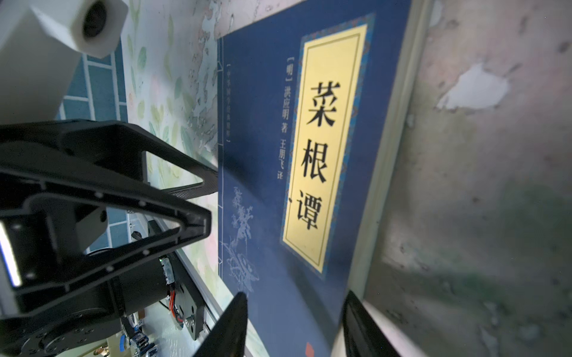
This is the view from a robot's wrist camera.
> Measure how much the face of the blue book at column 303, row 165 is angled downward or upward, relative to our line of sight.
Down by 1°
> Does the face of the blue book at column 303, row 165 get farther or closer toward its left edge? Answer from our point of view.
Farther
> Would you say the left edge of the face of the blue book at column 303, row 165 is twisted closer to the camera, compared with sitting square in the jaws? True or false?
False
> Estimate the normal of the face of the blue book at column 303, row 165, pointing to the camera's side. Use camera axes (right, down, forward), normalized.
[-0.71, 0.06, -0.70]
